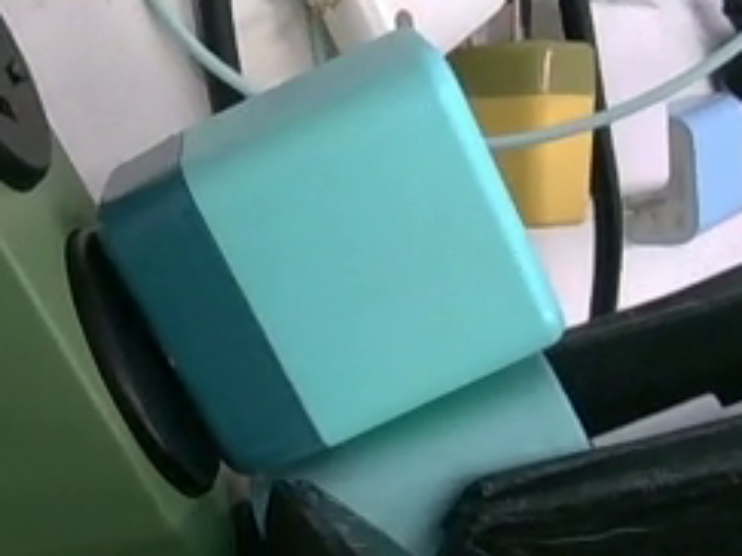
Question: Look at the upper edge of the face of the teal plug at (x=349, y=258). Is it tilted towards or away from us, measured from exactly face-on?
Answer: Towards.

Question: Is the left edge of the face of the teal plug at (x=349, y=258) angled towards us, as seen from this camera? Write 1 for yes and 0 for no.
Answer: 1

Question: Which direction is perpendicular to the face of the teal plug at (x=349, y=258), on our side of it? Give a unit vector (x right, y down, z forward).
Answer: [0.23, 0.22, -0.95]

